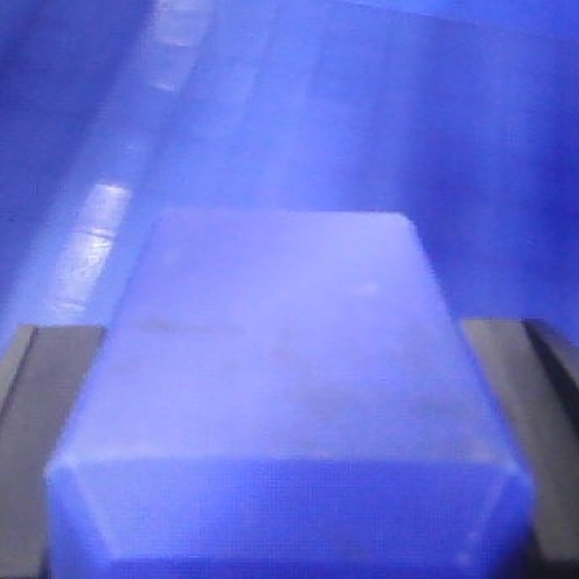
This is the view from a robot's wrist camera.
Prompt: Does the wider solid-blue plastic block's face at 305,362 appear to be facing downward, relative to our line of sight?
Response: no

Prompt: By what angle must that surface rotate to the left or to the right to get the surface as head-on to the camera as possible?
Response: turn it 4 deg left

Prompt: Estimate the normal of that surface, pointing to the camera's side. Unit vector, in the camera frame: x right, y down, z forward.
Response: x=0.03, y=-0.86, z=-0.51

